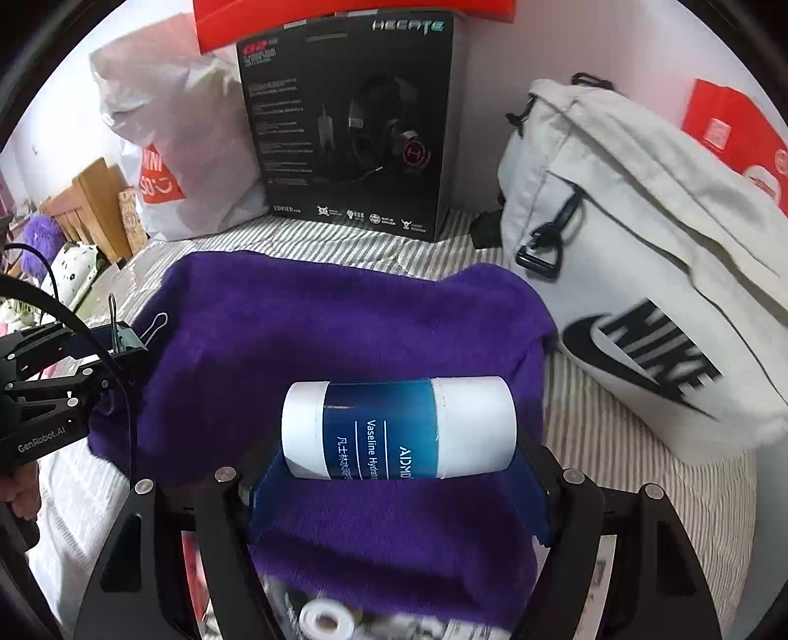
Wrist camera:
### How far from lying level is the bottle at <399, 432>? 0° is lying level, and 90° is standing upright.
1°.

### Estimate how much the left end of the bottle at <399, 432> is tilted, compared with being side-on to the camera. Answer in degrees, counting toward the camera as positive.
2

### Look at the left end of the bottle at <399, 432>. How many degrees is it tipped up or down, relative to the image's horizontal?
2° down.

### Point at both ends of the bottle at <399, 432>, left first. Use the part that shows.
<281, 431> and <516, 423>

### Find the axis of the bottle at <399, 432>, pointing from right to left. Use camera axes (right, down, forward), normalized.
(-1.00, 0.02, -0.03)

